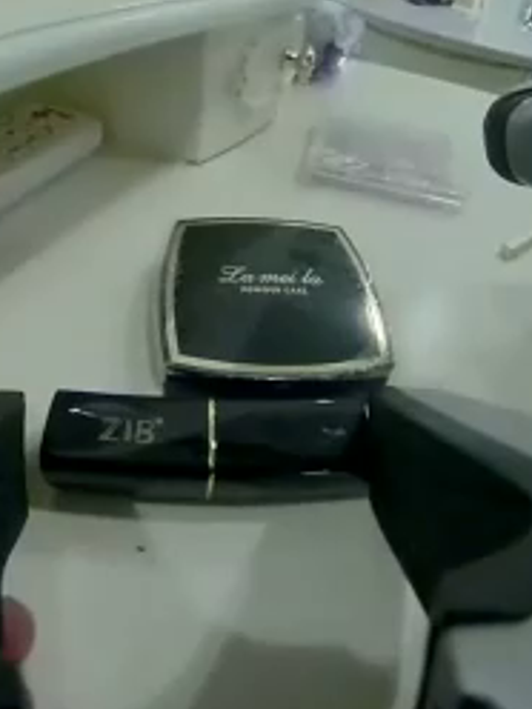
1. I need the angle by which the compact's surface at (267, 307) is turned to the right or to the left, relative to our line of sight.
11 degrees right.
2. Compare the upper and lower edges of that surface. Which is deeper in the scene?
Upper.
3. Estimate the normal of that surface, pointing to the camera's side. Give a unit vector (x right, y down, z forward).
x=0.15, y=-0.56, z=-0.81
